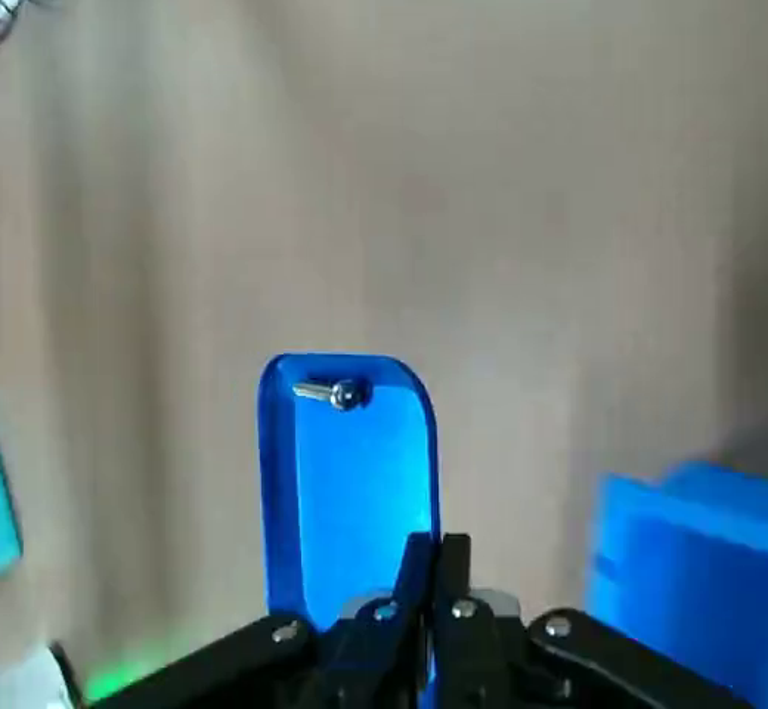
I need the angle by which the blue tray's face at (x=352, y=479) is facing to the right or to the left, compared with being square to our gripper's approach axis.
To the left by 26°.

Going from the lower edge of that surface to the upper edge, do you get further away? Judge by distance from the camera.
Nope.

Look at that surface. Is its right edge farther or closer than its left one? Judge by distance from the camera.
Closer.

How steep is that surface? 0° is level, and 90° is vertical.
10°.

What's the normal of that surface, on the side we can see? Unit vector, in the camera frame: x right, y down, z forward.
[-0.57, 0.08, -0.82]

